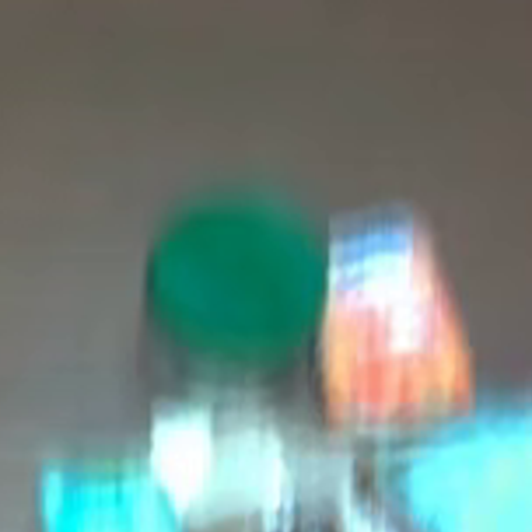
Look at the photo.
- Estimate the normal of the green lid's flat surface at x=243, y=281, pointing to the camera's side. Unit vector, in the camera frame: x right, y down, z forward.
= [0.12, -0.36, -0.93]
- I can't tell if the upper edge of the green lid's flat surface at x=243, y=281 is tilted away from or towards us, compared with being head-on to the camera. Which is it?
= away from us
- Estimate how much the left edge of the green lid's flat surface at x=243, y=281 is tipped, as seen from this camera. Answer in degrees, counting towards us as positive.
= 6
